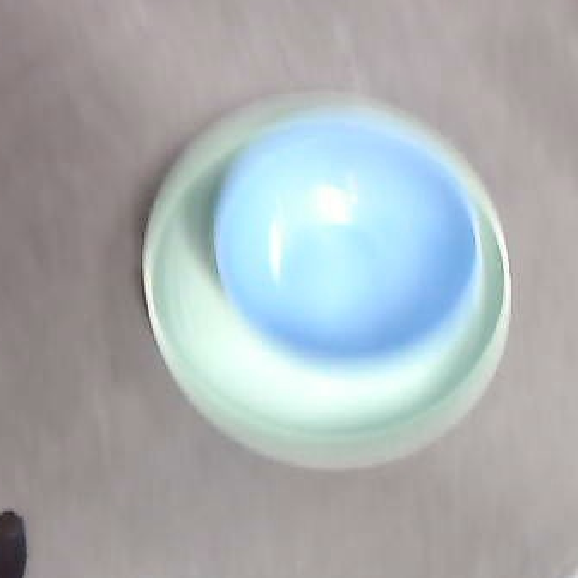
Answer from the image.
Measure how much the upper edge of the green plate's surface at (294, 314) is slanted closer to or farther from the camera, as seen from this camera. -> 12 degrees farther from the camera
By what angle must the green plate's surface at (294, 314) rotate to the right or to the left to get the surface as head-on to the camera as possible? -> turn it 6 degrees to the left
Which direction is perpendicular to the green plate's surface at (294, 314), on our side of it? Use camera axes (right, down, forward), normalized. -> x=0.10, y=-0.23, z=-0.97
